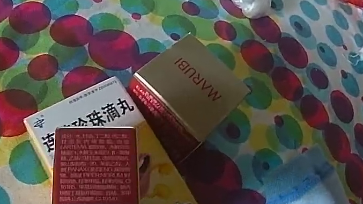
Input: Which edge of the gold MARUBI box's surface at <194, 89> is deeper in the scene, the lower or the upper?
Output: the upper edge
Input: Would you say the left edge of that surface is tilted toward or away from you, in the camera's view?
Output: toward me
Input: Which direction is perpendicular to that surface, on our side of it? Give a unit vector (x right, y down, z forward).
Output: x=0.31, y=-0.47, z=-0.83
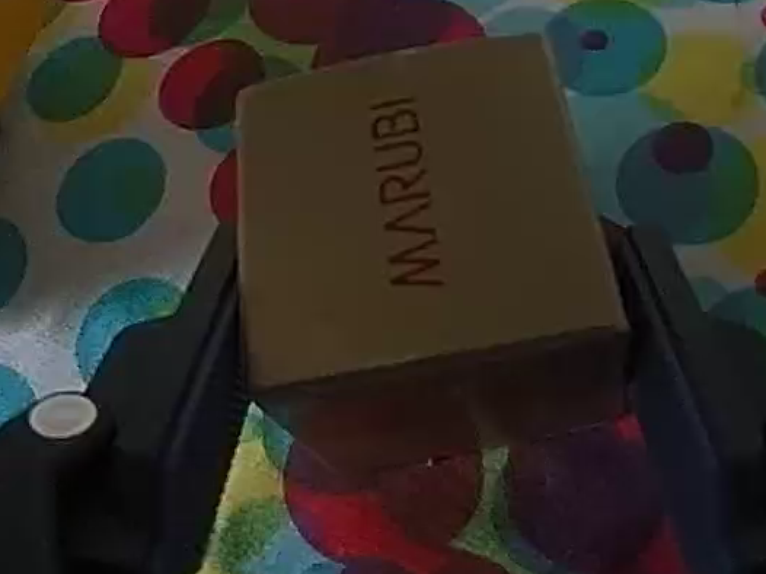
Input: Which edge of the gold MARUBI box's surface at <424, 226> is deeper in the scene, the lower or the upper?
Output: the upper edge
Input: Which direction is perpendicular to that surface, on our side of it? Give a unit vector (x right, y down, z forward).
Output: x=-0.14, y=-0.38, z=-0.91
